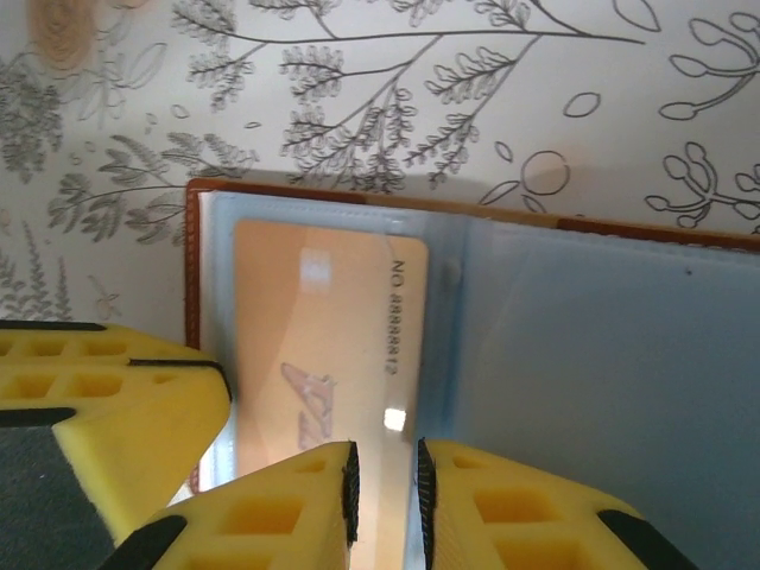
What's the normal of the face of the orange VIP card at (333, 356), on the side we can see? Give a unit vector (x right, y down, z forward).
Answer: [-0.51, 0.14, -0.85]
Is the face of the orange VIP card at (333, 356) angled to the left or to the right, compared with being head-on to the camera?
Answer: Left
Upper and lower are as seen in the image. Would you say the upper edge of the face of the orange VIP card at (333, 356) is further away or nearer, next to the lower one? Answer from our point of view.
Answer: Nearer
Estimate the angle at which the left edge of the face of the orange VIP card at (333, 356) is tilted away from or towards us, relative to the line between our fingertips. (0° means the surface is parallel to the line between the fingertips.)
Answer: Away by 30°
